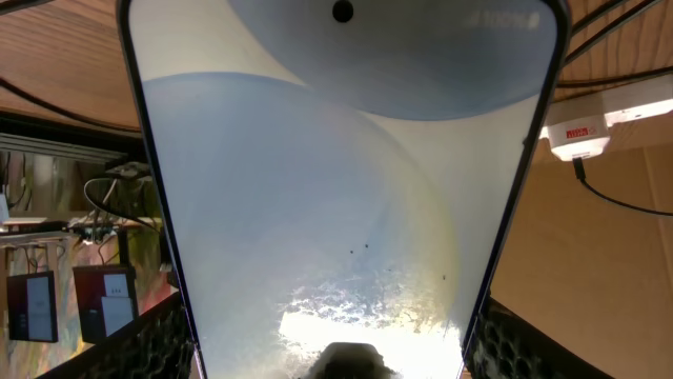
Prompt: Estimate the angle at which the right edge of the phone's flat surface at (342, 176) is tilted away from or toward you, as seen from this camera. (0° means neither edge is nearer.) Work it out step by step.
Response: Normal (right, down, forward): x=-0.02, y=0.42, z=-0.91
Result: 0°

